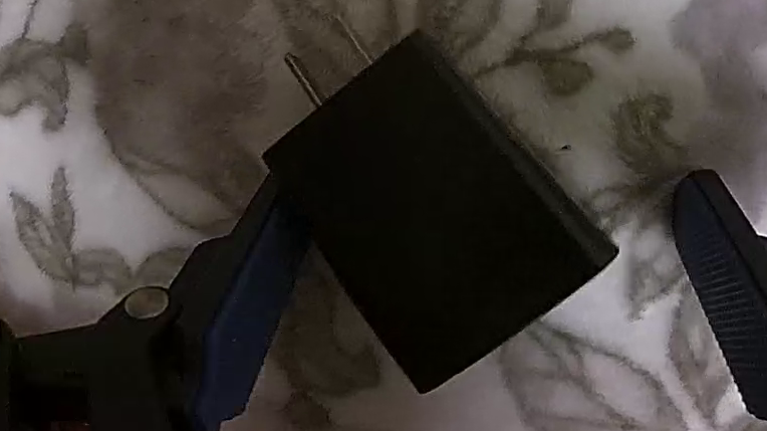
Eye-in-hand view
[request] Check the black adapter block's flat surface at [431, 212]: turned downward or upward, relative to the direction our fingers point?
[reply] Up.
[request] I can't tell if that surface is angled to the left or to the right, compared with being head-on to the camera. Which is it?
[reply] Left.
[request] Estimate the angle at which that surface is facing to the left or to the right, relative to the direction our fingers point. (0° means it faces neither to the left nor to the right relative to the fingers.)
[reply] 12° left.
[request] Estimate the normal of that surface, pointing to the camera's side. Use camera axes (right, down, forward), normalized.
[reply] [-0.35, 0.10, -0.93]
